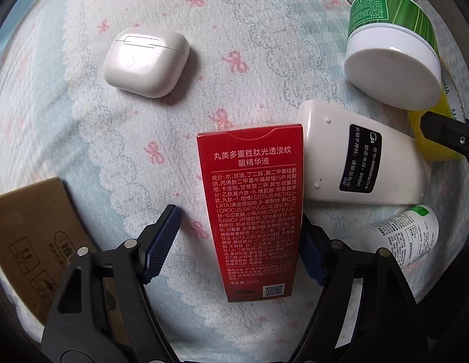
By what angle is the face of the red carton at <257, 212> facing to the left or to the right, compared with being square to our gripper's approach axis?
left by 5 deg
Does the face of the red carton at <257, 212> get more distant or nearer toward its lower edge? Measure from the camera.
more distant
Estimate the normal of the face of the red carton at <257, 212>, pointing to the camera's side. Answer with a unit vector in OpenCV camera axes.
[-0.06, 0.30, -0.95]
